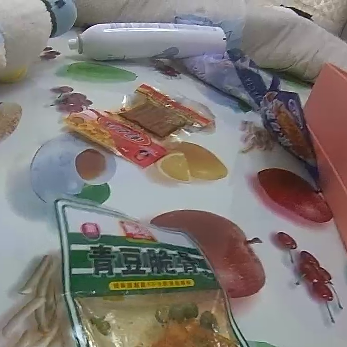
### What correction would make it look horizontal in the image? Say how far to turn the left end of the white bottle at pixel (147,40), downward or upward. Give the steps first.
Ends: left (68,46); right (226,43)
Result: Turn it 1° upward

